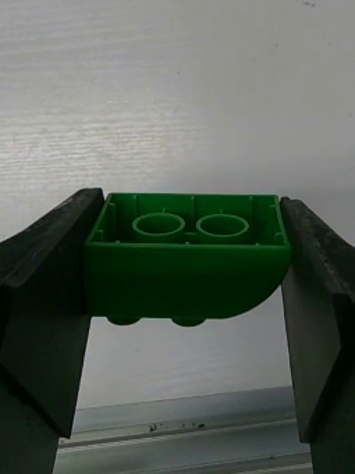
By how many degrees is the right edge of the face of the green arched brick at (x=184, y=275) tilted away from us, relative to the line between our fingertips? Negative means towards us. -1
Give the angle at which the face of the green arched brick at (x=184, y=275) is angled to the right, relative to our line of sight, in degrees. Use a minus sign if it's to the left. -5
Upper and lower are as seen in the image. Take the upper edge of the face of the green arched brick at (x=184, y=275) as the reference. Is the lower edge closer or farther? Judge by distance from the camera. Farther
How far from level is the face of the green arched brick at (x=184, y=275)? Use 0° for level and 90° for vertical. 26 degrees
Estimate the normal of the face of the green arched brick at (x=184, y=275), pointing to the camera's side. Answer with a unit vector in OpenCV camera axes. x=-0.08, y=0.54, z=-0.84
